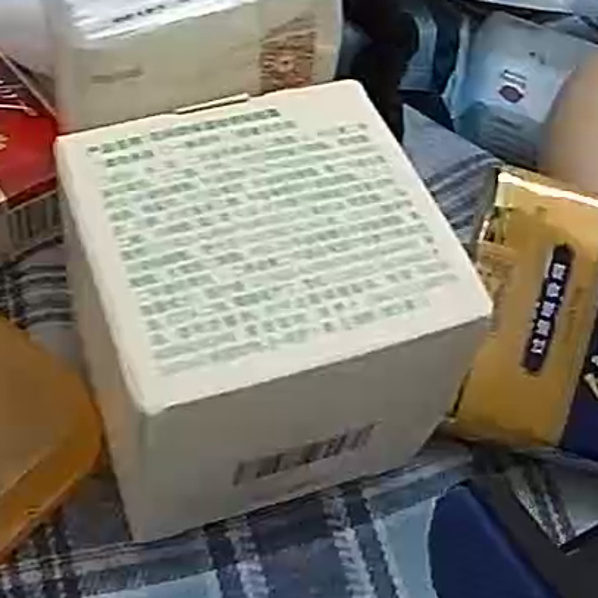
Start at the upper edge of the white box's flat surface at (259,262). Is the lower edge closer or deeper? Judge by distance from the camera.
Closer
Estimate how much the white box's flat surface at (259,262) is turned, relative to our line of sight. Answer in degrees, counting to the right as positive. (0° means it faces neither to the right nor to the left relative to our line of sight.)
8
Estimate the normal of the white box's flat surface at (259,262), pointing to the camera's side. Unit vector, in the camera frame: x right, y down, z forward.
x=0.15, y=-0.55, z=-0.82
